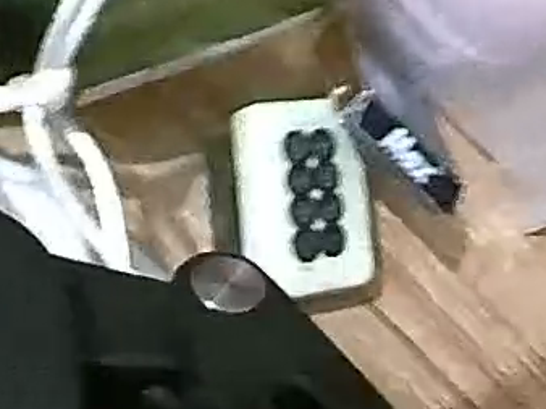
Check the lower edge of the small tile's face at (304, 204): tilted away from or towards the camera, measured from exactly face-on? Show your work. Normal (right, down, forward): x=0.49, y=-0.18, z=-0.85
Result: towards
